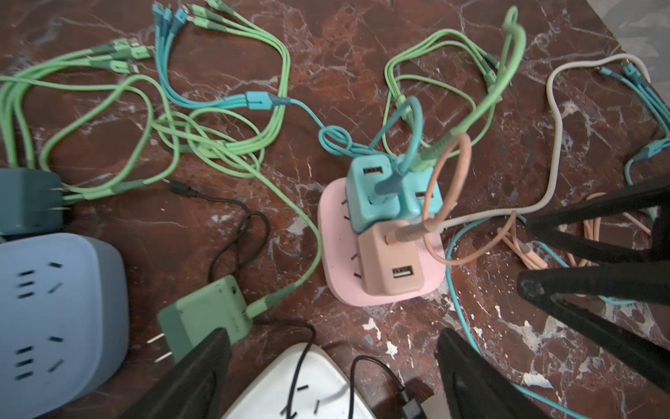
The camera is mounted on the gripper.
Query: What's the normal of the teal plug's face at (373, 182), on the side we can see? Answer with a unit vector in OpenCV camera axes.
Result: (0.03, -0.29, -0.96)
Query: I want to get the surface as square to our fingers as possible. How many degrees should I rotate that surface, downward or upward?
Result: turn it down by 44°
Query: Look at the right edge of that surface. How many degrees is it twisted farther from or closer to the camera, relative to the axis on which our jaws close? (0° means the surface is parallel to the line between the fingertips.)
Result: farther by 1°
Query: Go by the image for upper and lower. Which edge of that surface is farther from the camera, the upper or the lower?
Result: upper
